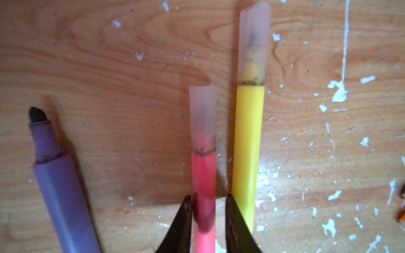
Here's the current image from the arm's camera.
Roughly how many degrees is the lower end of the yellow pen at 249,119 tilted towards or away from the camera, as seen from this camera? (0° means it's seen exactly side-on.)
Away by 15 deg.
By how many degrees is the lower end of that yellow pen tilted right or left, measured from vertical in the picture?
Left by 4 deg.
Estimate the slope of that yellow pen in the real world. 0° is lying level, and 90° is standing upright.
1 deg.
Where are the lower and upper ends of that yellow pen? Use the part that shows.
242,230 and 257,3
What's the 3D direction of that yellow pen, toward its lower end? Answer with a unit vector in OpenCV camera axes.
[0.00, 0.97, 0.23]
